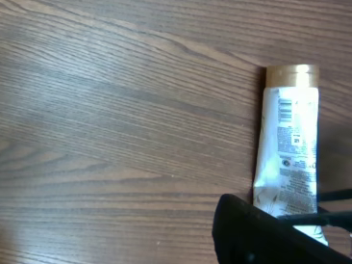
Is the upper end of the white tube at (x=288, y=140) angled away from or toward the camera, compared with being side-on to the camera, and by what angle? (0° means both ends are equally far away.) 6 degrees toward the camera
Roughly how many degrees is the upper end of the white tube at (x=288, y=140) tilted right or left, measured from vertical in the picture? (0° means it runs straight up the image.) 5 degrees right
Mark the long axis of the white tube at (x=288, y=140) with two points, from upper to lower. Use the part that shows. (x=295, y=65) and (x=281, y=217)
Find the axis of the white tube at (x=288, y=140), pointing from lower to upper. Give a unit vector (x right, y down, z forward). [0.09, -0.99, -0.10]
